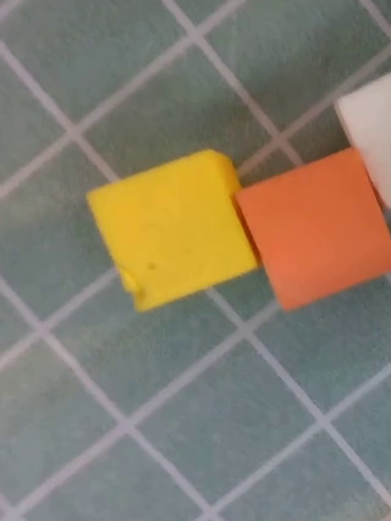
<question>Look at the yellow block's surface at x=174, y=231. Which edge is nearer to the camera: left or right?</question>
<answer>Right.</answer>
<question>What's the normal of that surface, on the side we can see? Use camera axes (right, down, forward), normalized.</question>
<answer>x=-0.16, y=0.08, z=-0.98</answer>
